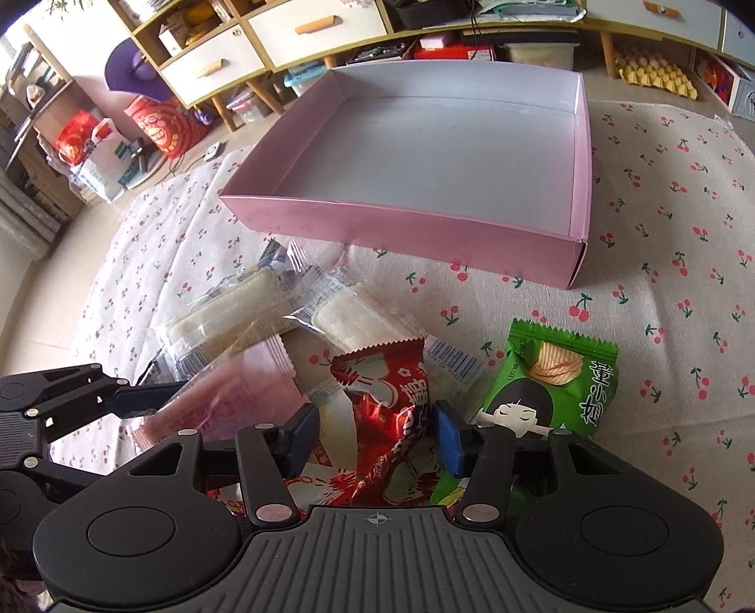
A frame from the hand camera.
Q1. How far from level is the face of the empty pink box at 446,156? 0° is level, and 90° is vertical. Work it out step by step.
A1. Normal (right, down, forward): (-0.28, -0.43, -0.86)
Up: (-0.29, -0.45, -0.85)
Result: 1°

